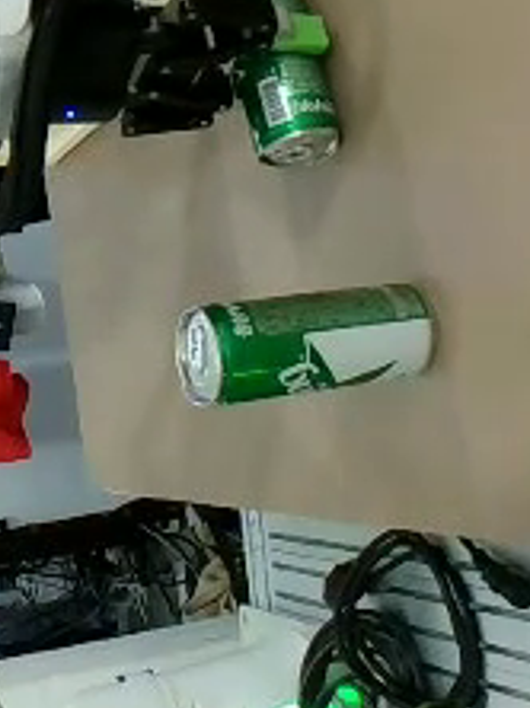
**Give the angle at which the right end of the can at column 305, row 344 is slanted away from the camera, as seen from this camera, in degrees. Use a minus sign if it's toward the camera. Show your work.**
Ends: right column 432, row 328; left column 177, row 360
Axis, left to right (right, down, forward): [0.90, -0.12, 0.42]
Result: 27

